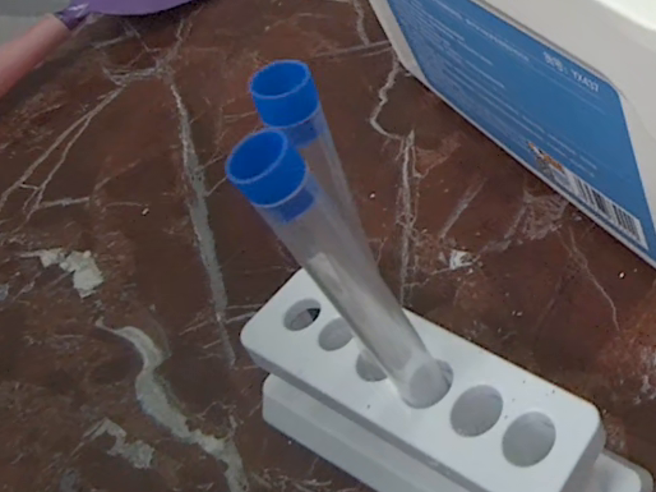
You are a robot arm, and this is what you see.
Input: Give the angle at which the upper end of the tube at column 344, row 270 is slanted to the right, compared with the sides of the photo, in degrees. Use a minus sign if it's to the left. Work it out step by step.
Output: Ends: upper column 247, row 136; lower column 438, row 400
Result: -36
